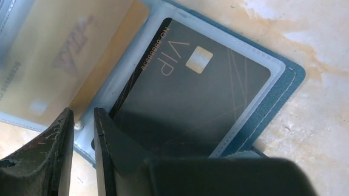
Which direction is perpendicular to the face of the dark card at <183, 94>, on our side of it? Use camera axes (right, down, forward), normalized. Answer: x=-0.08, y=0.11, z=-0.99
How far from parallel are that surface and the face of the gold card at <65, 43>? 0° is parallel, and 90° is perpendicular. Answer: 47°
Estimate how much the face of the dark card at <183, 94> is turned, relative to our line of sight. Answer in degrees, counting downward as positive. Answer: 6
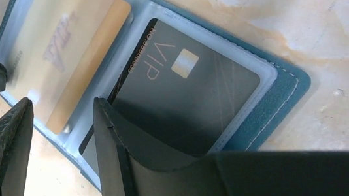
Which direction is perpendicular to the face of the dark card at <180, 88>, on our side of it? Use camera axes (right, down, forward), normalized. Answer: x=-0.23, y=0.05, z=-0.97
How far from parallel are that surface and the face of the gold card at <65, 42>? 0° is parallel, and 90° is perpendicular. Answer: 5°
